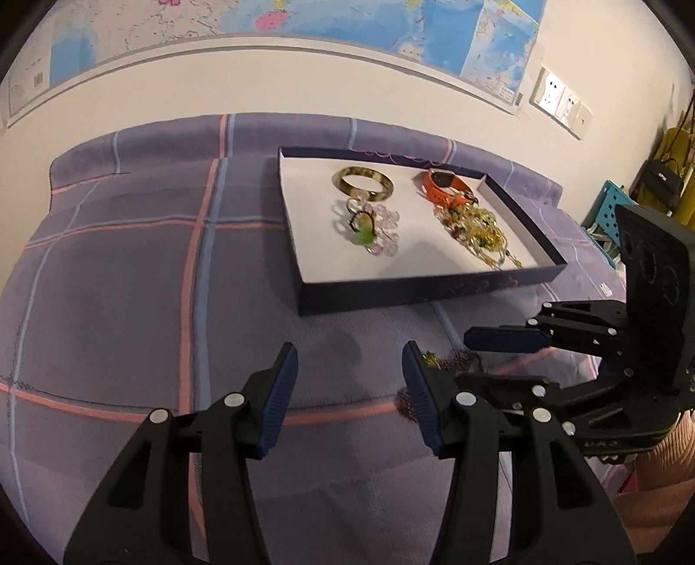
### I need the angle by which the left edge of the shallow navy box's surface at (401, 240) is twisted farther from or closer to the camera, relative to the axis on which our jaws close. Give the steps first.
Normal (right, down, forward): x=0.21, y=-0.61, z=-0.76
Line between the fingertips: x=1.00, y=0.01, z=0.01
Result: closer by 12°

